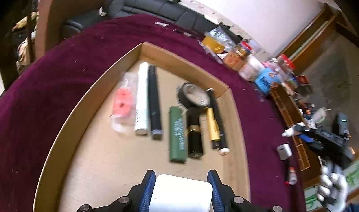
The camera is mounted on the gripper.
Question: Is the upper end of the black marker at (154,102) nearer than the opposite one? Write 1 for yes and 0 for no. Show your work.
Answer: Ends: upper (151,65); lower (157,139)
Axis, lower to upper (right, down, forward): [-0.17, -0.76, 0.62]
Result: 0

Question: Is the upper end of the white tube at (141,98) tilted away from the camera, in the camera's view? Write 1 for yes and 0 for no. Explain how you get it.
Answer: Ends: upper (144,62); lower (141,135)
Axis, lower to upper (right, down, forward): [-0.14, -0.75, 0.65]
Result: 1

